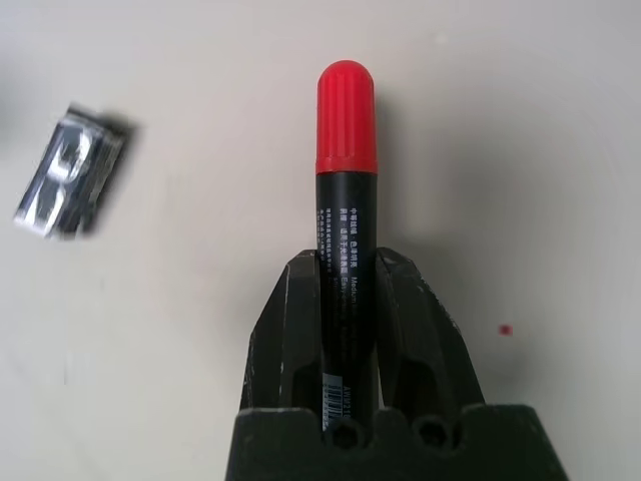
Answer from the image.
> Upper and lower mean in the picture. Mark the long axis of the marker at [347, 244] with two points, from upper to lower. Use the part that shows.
[343, 60] and [350, 430]
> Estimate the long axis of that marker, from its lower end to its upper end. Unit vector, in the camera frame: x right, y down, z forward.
x=-0.01, y=-1.00, z=0.06
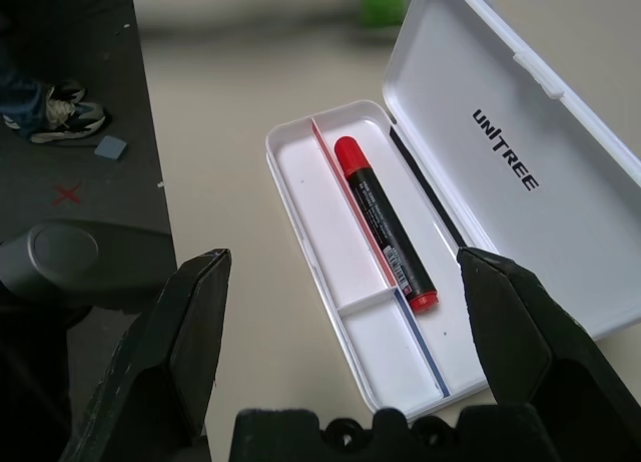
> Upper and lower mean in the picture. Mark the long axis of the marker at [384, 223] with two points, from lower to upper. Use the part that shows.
[428, 309] and [340, 138]
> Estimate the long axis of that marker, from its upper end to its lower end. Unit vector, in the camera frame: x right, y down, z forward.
x=0.34, y=0.81, z=-0.47
